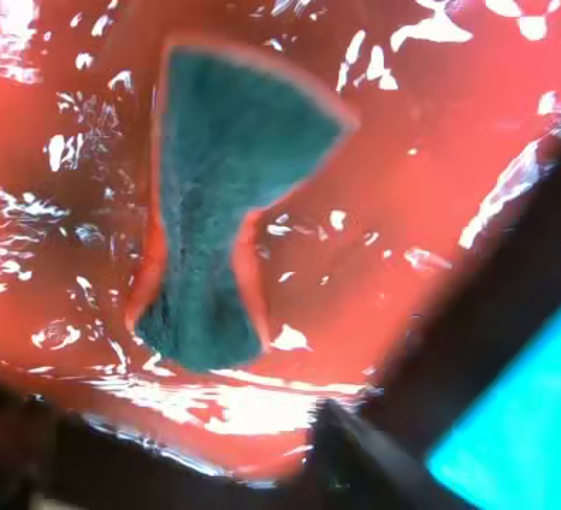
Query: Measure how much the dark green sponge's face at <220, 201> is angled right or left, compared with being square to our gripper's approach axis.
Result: 1° left
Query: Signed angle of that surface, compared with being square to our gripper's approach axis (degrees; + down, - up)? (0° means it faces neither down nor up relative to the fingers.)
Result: -8
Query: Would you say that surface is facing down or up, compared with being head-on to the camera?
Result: down
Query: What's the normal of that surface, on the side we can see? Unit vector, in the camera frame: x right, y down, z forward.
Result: [0.19, 0.31, -0.93]
